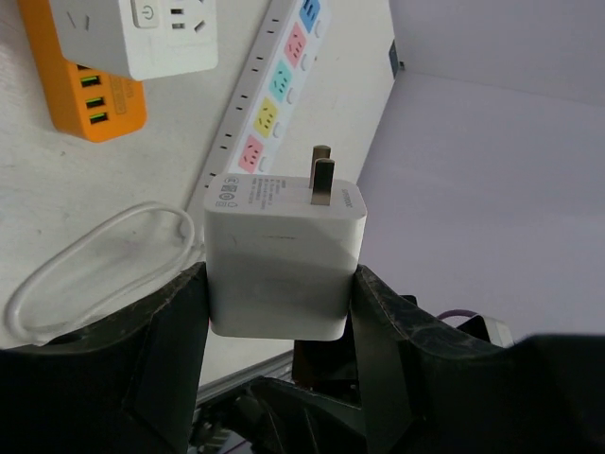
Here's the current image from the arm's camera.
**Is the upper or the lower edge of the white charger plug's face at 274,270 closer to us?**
the upper edge

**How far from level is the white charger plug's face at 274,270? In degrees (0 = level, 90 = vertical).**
59°

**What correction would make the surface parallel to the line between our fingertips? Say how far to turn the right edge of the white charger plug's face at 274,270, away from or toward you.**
turn it toward me by 2°

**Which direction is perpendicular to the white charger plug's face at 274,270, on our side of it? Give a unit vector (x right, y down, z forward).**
[0.04, 0.51, -0.86]

